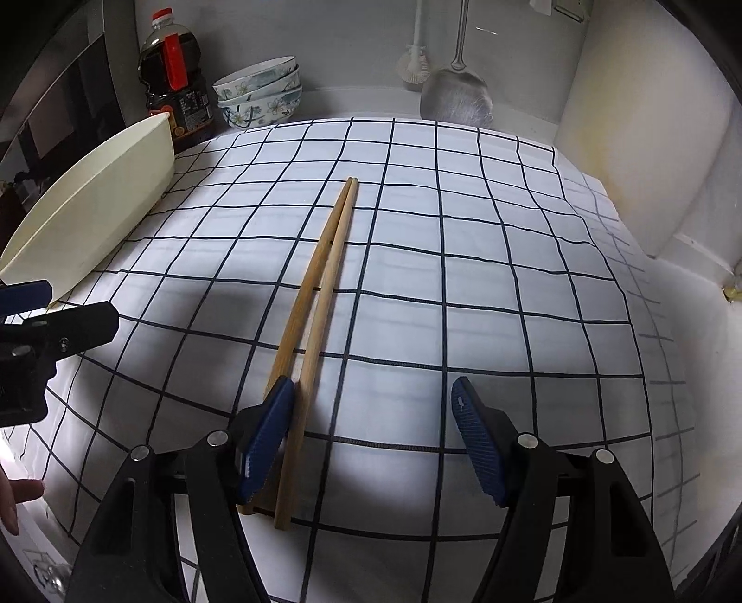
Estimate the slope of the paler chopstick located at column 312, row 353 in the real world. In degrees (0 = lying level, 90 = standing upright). 0 deg.
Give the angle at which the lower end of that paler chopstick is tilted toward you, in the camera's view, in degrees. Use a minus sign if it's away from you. 37
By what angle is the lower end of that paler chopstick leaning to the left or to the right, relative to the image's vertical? 12 deg to the left.
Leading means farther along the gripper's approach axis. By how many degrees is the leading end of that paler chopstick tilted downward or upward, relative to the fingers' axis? 41 deg upward.
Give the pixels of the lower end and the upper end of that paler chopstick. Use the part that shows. column 281, row 529 and column 357, row 179
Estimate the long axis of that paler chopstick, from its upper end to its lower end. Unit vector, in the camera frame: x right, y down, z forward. x=-0.10, y=0.80, z=-0.60
